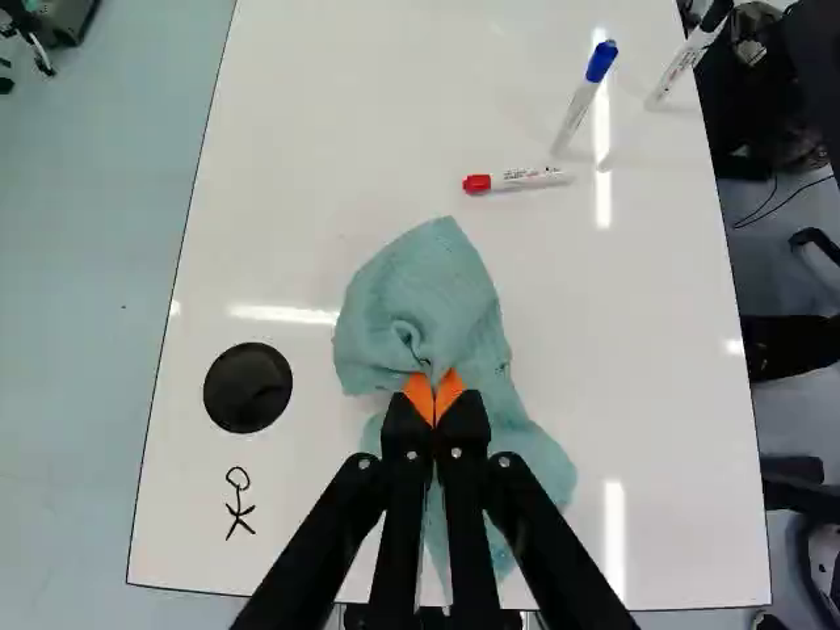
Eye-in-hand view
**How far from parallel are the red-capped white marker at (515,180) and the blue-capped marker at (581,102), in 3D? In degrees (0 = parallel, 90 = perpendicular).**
89 deg.

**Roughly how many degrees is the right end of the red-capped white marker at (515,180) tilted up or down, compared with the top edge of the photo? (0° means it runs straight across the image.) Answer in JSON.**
{"direction": "up", "degrees": 7}

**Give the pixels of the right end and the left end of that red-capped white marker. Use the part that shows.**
(573,173) and (462,186)

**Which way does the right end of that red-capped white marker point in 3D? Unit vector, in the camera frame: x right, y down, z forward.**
x=0.99, y=-0.12, z=-0.03

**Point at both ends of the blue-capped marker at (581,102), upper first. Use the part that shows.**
(611,39) and (555,156)

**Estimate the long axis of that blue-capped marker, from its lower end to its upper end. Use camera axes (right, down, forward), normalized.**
x=-0.07, y=-0.23, z=-0.97

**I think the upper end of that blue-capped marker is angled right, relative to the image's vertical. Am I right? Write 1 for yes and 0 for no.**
1

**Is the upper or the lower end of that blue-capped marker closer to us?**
The upper end.

